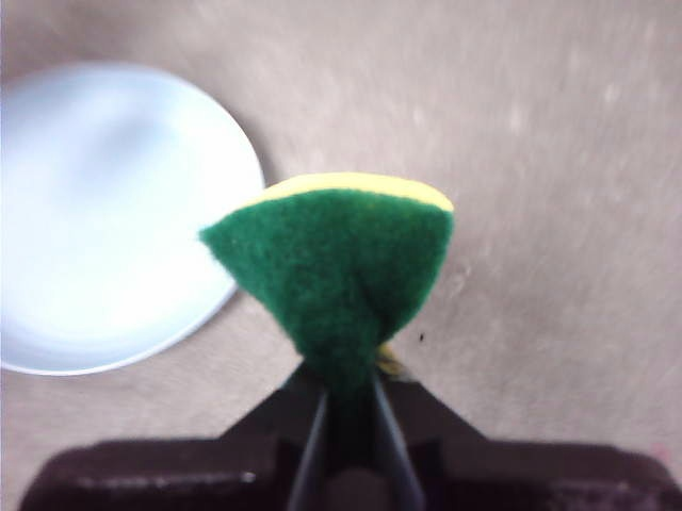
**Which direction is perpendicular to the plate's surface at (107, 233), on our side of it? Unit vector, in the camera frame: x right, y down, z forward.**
(0.09, -0.33, -0.94)

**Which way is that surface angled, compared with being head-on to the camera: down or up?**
up

